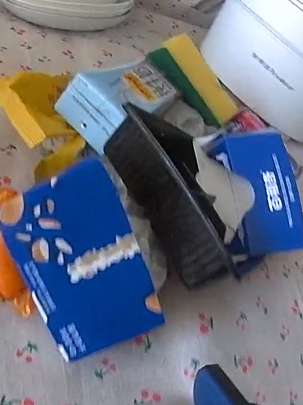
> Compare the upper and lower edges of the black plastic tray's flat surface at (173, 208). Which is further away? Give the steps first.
Normal (right, down, forward): [-0.64, 0.14, -0.76]
Result: The lower edge.
